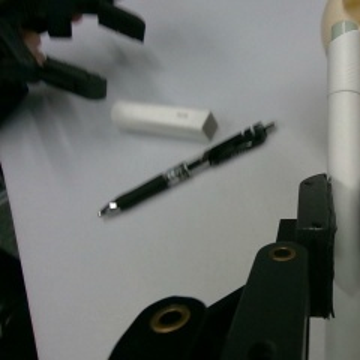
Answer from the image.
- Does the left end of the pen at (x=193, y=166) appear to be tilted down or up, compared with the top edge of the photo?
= Down.
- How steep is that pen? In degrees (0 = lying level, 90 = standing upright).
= 0 degrees.
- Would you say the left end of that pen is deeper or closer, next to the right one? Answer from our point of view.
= Deeper.
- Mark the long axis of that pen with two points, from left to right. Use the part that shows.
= (x=98, y=215) and (x=274, y=126)
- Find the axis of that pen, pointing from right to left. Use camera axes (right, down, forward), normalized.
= (-0.86, 0.47, 0.21)
